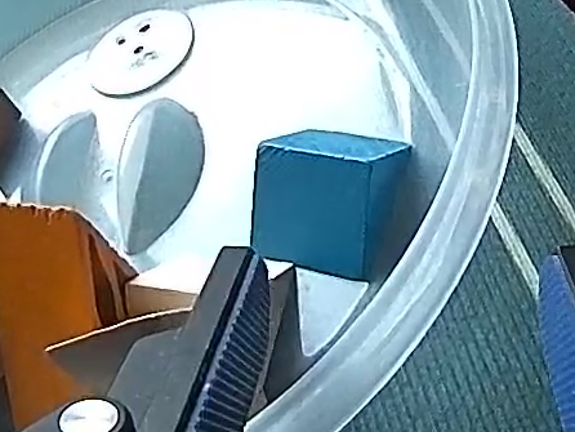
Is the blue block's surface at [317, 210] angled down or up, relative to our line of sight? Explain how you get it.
Normal (right, down, forward): x=-0.47, y=0.18, z=-0.87
Result: Down

